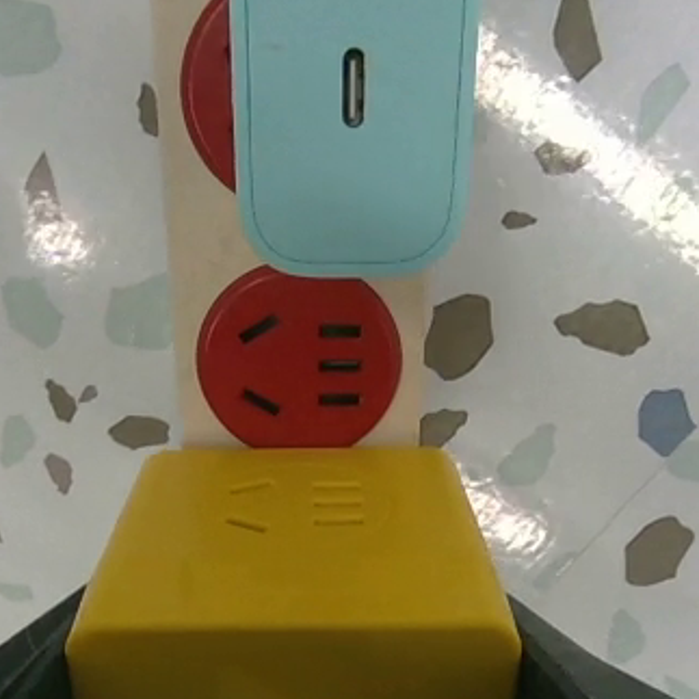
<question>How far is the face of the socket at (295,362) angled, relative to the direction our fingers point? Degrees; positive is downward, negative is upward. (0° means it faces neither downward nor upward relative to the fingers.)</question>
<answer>-26</answer>
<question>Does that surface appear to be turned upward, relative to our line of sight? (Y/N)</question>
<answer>N</answer>
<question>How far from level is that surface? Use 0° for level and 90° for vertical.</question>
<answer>4 degrees.</answer>
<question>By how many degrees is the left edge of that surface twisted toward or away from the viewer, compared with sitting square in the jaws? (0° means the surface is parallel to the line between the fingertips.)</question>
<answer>0 degrees.</answer>
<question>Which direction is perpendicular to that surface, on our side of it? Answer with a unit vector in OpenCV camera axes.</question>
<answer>[0.04, 0.24, -0.97]</answer>
